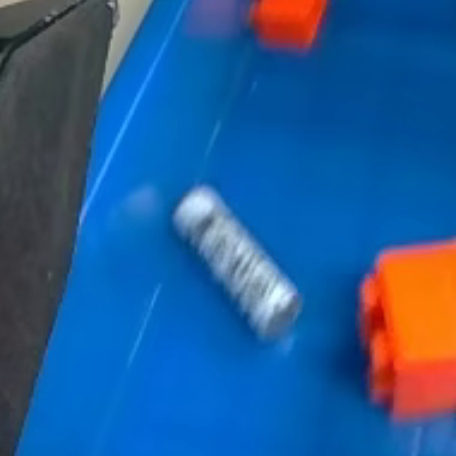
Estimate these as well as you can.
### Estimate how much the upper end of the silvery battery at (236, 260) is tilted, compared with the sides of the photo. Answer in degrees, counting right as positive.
-40

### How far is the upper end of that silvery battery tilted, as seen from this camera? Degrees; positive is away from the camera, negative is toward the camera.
27

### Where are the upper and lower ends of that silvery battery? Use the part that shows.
(183, 196) and (291, 325)

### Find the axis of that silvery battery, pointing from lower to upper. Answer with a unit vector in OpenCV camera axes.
x=-0.58, y=-0.67, z=0.47

